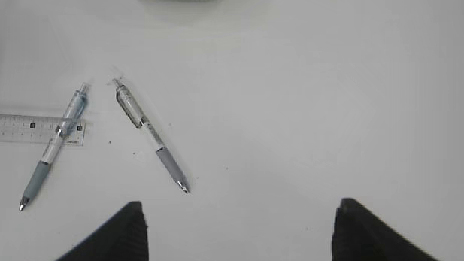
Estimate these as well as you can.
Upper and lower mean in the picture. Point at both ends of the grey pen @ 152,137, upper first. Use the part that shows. 113,79 and 189,192
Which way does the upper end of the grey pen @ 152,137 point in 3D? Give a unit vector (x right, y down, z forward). [-0.57, -0.81, 0.14]
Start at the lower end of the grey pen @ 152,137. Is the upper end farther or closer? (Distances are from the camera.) farther
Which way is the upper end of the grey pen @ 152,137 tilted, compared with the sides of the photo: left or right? left
